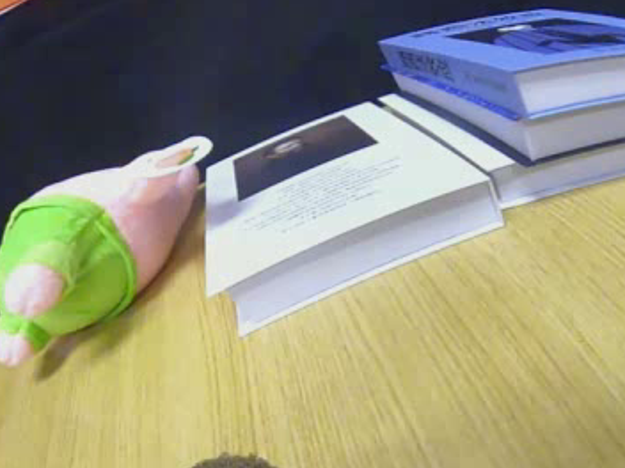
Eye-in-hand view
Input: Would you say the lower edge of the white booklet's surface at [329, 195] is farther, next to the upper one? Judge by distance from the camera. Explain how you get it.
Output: Normal (right, down, forward): x=-0.42, y=-0.79, z=-0.44
Result: Nope.
